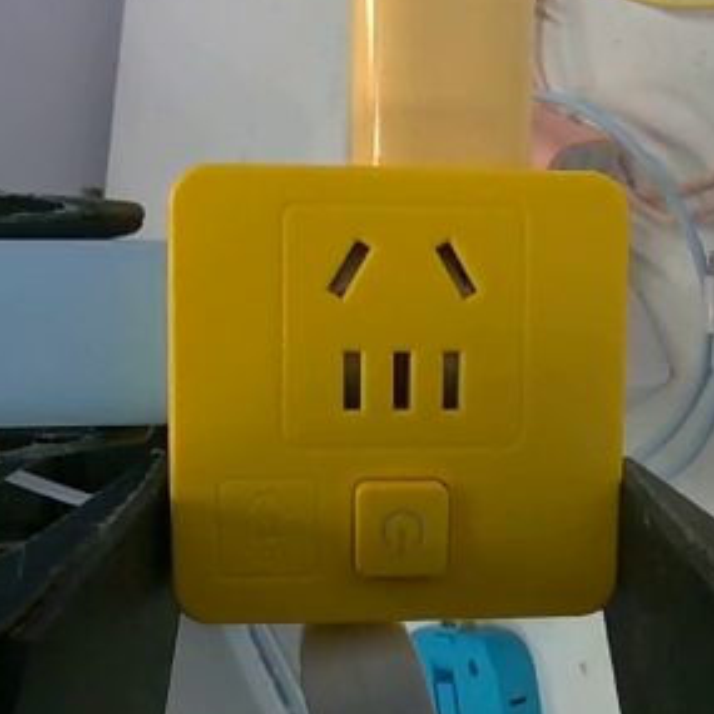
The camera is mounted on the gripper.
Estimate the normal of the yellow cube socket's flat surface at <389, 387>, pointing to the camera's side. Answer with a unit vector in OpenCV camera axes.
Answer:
[0.03, 0.04, -1.00]
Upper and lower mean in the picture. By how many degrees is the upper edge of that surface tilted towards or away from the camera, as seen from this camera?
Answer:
Towards by 4°
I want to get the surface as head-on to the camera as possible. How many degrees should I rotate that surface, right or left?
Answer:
Turn it left by 4°
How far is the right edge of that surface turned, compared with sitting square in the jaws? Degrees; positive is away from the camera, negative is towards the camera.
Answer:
5
